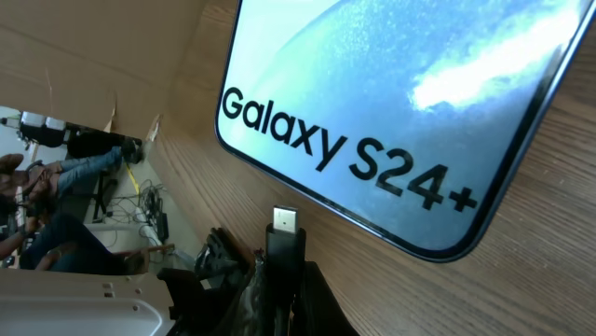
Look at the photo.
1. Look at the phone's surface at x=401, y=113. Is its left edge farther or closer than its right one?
Farther
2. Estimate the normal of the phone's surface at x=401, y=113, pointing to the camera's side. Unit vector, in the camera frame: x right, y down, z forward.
[-0.58, 0.03, -0.81]
